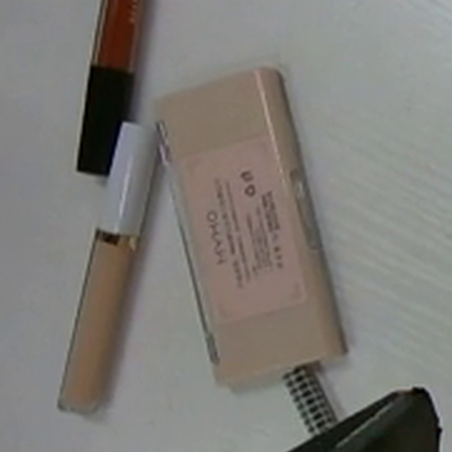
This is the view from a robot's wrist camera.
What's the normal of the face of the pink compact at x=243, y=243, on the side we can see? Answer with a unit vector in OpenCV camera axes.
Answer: [-0.52, -0.07, -0.85]
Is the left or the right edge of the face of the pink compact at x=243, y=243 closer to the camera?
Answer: The right edge.
